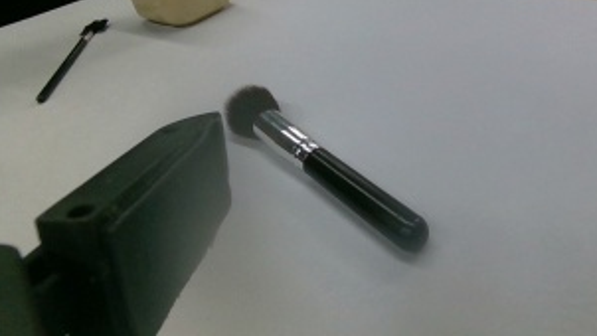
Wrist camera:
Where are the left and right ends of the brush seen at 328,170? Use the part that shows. 231,96 and 424,243
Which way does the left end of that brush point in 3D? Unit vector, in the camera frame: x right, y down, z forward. [-0.57, -0.47, 0.68]
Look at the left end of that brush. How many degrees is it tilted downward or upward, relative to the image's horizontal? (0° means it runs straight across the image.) 37 degrees up.
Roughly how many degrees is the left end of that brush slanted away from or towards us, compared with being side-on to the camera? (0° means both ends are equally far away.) 43 degrees away.
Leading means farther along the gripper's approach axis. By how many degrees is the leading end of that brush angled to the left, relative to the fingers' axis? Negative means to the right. 46
